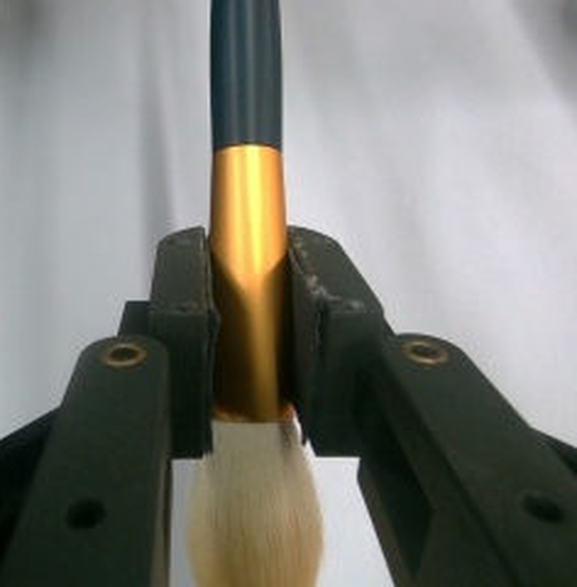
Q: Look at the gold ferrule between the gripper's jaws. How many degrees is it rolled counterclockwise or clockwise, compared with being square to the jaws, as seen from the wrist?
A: 0 degrees
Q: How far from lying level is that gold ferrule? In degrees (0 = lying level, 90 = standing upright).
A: 12 degrees
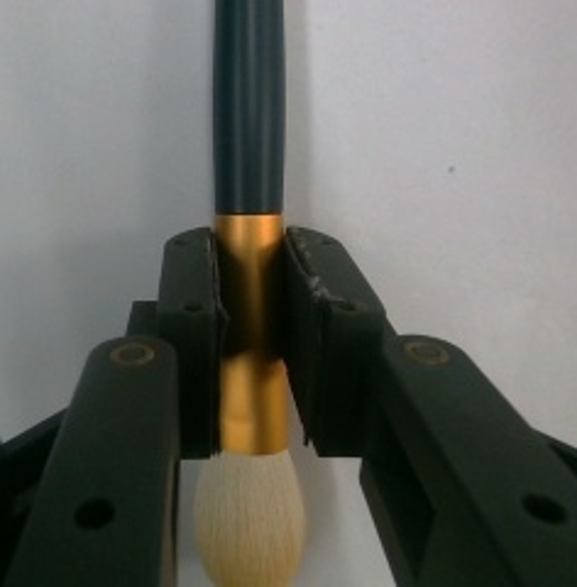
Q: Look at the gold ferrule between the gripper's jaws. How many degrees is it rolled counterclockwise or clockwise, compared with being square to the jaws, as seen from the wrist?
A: Counterclockwise by 1 degree
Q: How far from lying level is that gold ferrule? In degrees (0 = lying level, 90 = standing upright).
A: 6 degrees
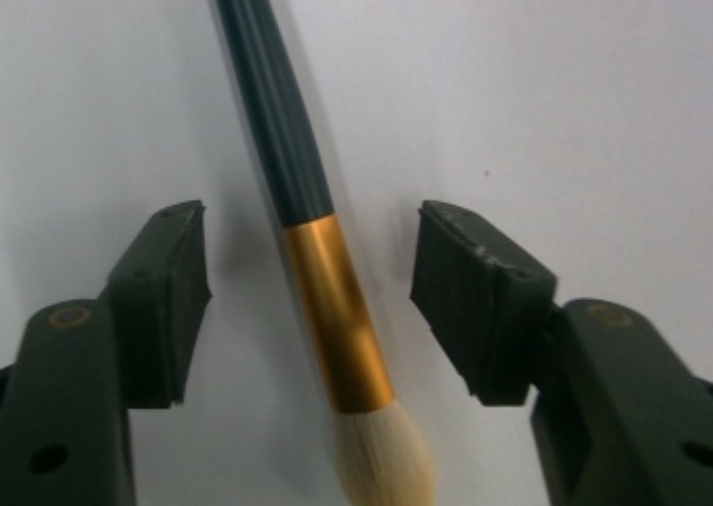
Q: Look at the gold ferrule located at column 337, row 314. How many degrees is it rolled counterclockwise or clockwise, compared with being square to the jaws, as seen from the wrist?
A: Counterclockwise by 17 degrees
